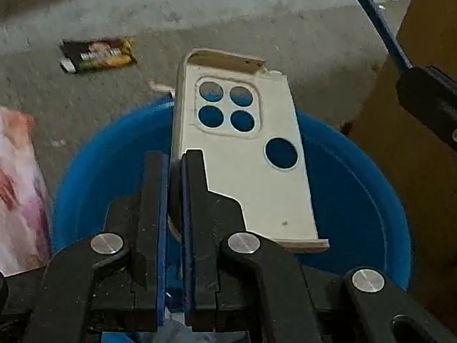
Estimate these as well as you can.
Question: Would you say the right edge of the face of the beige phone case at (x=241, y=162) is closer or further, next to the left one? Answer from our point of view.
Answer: Further

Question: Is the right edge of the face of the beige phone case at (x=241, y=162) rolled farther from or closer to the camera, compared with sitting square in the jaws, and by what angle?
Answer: Farther by 5°

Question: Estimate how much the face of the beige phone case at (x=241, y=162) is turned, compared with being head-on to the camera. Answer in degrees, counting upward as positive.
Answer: 34

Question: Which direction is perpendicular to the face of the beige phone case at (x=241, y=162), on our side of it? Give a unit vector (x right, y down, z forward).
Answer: x=0.22, y=-0.52, z=-0.82

